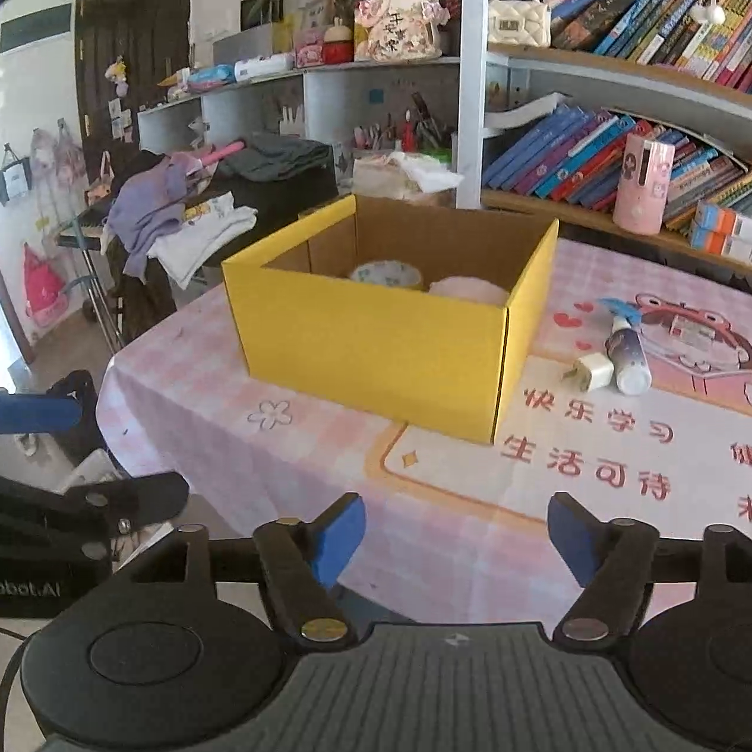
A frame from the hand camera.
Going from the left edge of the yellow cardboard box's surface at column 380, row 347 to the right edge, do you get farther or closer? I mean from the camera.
closer
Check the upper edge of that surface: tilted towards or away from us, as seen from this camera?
towards
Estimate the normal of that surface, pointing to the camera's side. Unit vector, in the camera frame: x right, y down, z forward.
(-0.46, 0.58, -0.68)
